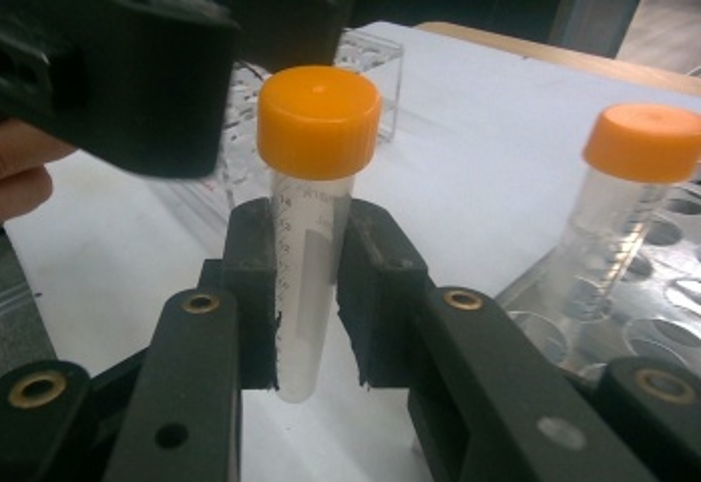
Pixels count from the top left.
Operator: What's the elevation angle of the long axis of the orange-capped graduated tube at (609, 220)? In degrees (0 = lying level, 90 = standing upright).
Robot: 86 degrees
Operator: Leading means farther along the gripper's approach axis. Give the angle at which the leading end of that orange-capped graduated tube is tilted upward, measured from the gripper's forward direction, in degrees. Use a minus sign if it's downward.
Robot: -70
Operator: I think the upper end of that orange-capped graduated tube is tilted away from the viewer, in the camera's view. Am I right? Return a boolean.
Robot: false
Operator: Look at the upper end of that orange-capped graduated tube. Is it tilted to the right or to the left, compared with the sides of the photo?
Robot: to the right
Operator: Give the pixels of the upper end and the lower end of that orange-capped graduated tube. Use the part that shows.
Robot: (666, 105) and (559, 320)
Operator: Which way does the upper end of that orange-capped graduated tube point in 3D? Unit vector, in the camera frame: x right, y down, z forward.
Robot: [0.04, -0.79, -0.61]
